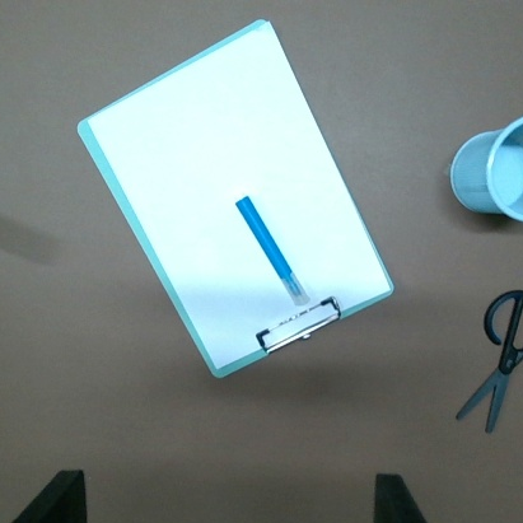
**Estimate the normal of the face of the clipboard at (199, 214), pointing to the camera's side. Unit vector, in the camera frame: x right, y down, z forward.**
(-0.05, 0.09, -0.99)

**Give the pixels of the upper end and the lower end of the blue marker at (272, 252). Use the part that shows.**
(241, 199) and (303, 304)

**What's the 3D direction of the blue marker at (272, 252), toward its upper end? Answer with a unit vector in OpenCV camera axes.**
(-0.51, -0.85, -0.13)

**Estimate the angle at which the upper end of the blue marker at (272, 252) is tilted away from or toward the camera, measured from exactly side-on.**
7 degrees toward.

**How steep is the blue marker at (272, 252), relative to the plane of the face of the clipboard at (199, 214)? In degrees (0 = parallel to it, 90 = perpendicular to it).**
4 degrees.

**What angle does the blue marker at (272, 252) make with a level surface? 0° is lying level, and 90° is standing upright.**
4 degrees.

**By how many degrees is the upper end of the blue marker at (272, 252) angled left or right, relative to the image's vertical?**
31 degrees left.

